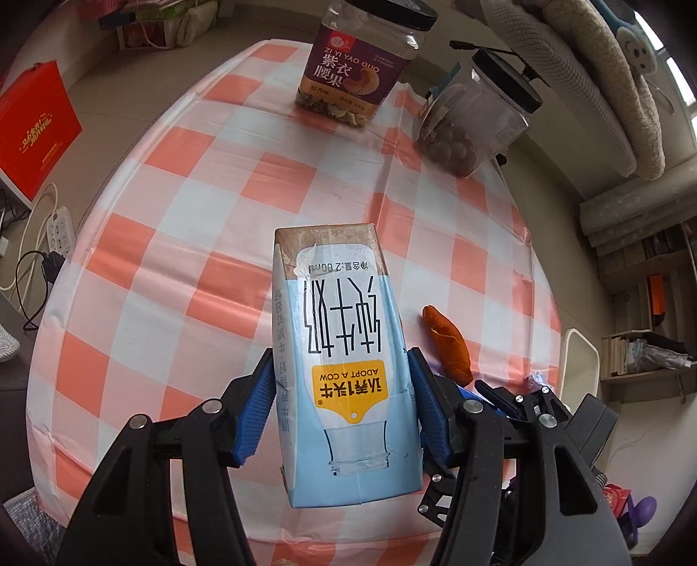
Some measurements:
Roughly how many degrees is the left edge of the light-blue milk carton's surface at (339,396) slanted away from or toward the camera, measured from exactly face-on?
toward by 6 degrees
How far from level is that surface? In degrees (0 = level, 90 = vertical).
16 degrees
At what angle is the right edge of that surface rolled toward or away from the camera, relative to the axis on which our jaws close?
away by 6 degrees
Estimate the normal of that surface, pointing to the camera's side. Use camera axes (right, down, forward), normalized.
(0.14, -0.45, -0.88)
